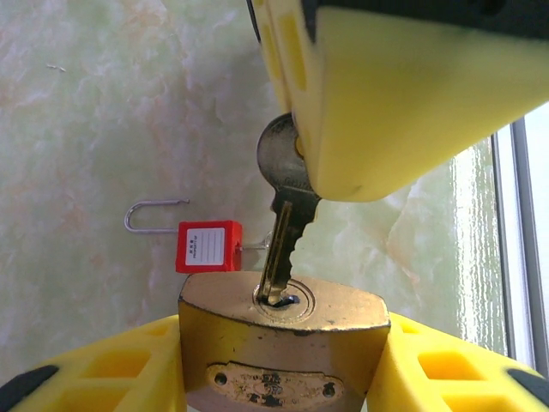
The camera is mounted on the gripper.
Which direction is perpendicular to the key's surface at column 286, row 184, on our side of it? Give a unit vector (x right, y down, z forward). x=-0.08, y=0.31, z=-0.95
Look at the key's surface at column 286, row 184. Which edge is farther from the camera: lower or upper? the lower edge
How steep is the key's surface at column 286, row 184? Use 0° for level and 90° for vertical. 31 degrees
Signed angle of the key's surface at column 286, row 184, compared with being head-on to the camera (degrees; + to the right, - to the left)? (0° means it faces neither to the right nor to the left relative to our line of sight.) -2
